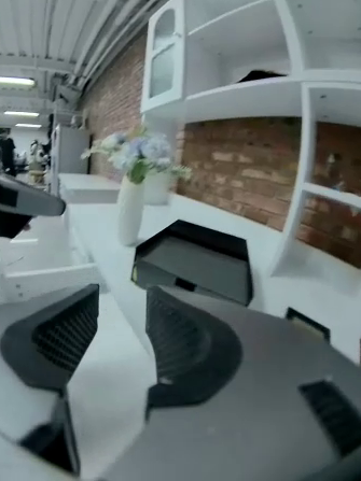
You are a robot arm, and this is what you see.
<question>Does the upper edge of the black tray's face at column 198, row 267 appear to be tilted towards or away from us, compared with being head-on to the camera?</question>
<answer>Away</answer>
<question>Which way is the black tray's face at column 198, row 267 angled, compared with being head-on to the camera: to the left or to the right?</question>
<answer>Right</answer>
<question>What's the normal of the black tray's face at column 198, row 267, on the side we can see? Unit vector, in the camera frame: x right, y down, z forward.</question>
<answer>(0.22, -0.88, -0.41)</answer>
